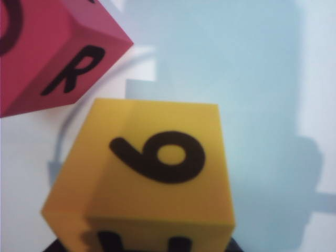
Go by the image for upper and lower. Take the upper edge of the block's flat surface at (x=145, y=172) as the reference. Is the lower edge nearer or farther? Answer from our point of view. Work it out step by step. Normal (right, down, forward): [0.02, -0.72, -0.70]
Result: nearer
